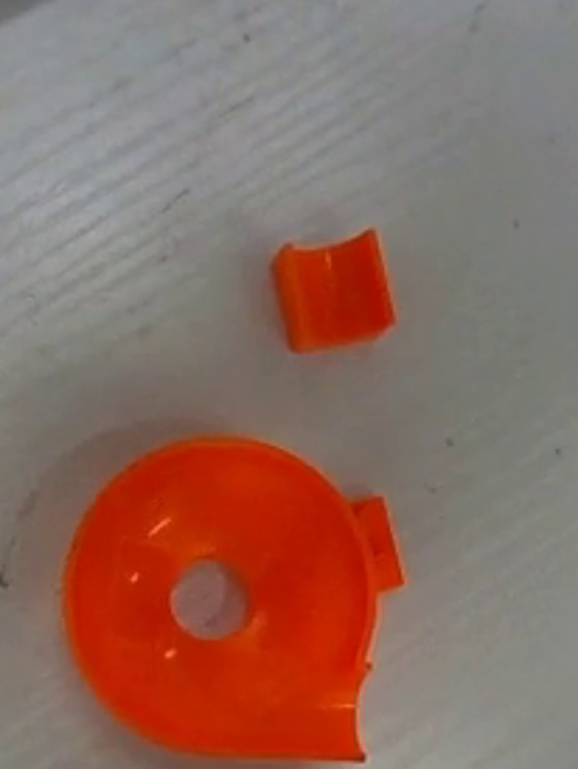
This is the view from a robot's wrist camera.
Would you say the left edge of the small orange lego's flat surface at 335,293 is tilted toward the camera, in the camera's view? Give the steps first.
Normal (right, down, forward): x=0.21, y=-0.16, z=-0.97
Result: yes
